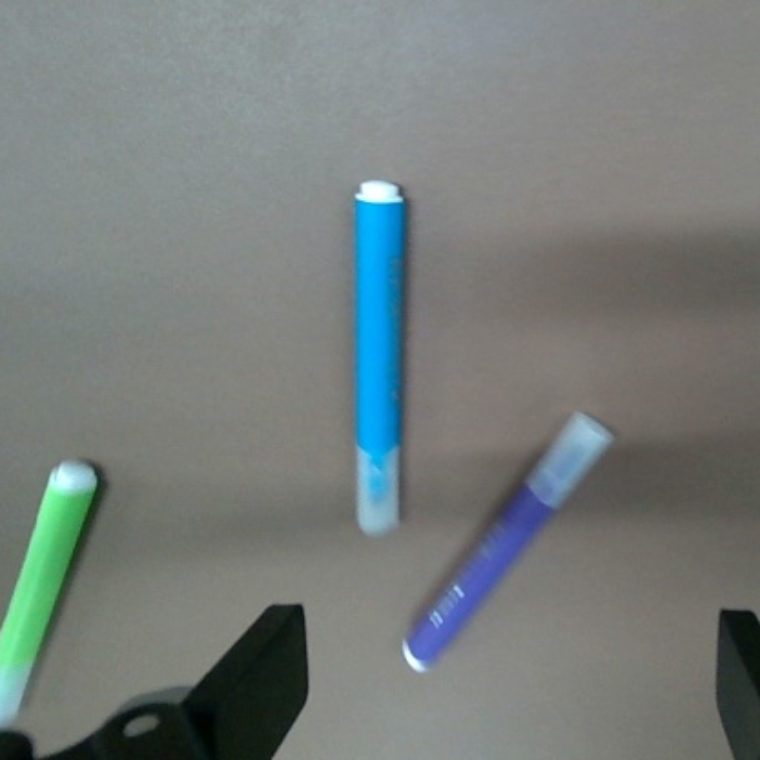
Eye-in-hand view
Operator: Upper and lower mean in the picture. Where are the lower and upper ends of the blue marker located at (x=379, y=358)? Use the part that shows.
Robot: (x=379, y=534) and (x=380, y=181)
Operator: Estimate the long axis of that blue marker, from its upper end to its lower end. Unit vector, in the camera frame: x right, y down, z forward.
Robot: [0.00, 0.94, 0.35]
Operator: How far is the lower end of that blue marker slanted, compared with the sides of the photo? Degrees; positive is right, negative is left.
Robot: 0
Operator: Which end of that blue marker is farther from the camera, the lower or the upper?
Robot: the lower end
